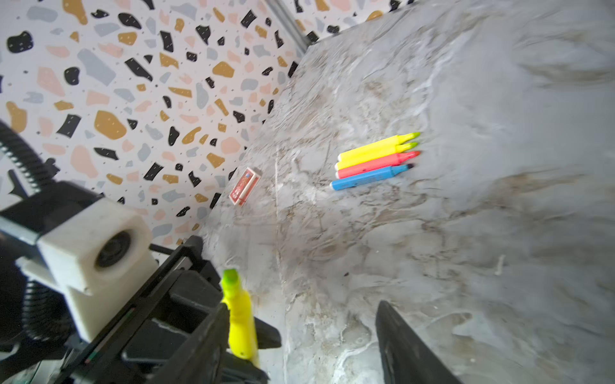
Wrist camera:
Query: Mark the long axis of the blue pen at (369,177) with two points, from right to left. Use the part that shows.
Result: (413,166) and (331,187)
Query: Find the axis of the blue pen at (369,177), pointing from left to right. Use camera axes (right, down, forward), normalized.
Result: x=0.78, y=-0.19, z=-0.60
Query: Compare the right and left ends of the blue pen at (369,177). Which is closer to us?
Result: right
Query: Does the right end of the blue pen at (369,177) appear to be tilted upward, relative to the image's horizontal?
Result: yes
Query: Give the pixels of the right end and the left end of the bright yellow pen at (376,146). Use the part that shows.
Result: (419,133) and (337,157)
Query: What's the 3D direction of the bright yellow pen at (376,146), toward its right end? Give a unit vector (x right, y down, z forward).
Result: x=0.78, y=-0.15, z=-0.60
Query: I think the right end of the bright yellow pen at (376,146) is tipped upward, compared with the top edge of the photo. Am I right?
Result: yes
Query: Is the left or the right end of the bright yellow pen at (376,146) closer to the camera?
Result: right
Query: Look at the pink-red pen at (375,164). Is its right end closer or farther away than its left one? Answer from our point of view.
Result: closer
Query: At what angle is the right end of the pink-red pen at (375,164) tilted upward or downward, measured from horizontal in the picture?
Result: up by 15 degrees
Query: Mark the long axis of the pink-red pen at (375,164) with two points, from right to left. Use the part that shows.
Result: (420,152) and (335,175)
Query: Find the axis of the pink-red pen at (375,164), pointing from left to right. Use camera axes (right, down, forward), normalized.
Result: x=0.77, y=-0.17, z=-0.61
